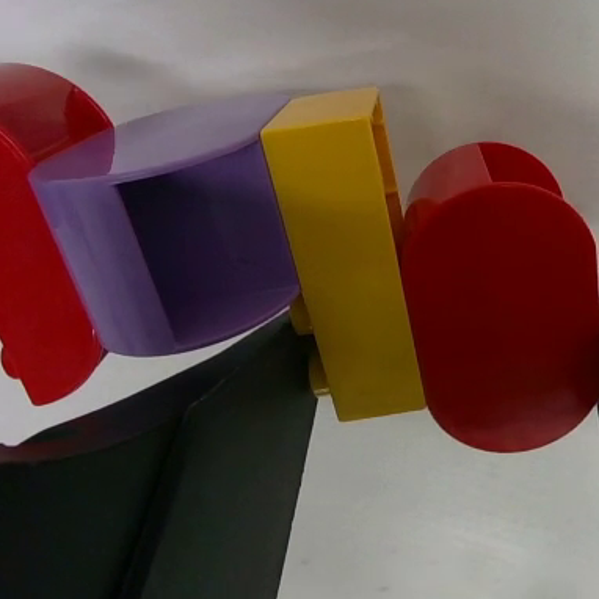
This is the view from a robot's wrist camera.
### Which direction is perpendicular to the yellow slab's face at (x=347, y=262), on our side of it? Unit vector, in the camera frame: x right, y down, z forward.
x=-0.15, y=0.46, z=-0.88

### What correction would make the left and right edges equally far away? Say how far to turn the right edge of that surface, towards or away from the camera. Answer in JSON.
{"turn": "away", "degrees": 5}

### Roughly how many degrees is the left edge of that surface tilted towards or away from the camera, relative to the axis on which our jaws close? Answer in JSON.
{"direction": "towards", "degrees": 6}

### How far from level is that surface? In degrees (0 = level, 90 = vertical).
15°

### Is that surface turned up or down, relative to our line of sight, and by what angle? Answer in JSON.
{"direction": "down", "degrees": 24}

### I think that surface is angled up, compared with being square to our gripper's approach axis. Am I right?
Yep

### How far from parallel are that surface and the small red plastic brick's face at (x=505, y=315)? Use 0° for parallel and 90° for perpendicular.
3°

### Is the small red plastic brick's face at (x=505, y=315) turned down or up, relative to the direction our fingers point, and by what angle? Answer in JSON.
{"direction": "up", "degrees": 30}

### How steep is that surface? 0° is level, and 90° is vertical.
13°

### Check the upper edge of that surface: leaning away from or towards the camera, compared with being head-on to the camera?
Towards

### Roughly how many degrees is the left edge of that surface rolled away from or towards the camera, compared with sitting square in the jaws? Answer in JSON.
{"direction": "towards", "degrees": 4}

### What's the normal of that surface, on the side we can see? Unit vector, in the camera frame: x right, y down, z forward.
x=-0.20, y=0.43, z=-0.88

